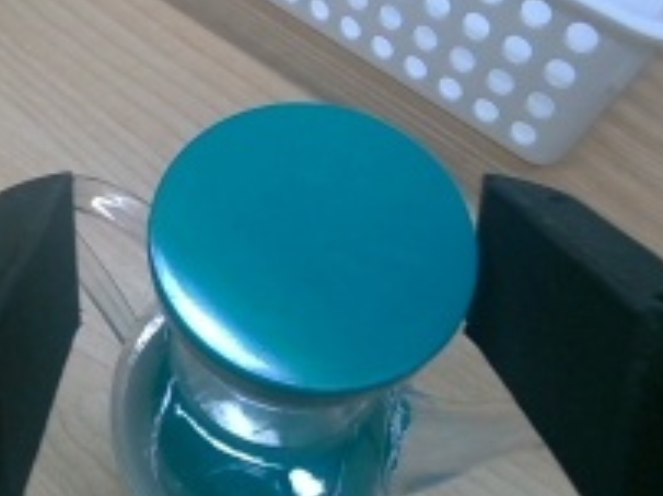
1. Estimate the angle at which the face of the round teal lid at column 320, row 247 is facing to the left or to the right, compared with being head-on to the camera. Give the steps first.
Normal (right, down, forward): [0.16, -0.47, -0.87]
Result: 9 degrees to the right.
